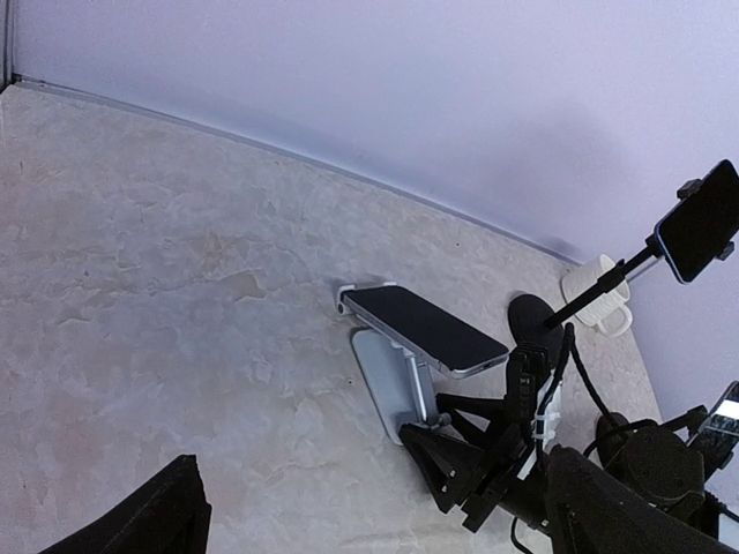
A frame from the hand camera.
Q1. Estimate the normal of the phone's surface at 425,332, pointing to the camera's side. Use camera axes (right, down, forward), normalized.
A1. x=0.26, y=-0.89, z=-0.37

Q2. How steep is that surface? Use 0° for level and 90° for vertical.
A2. 31 degrees

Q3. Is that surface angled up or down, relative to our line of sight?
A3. up

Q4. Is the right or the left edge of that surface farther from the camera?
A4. right

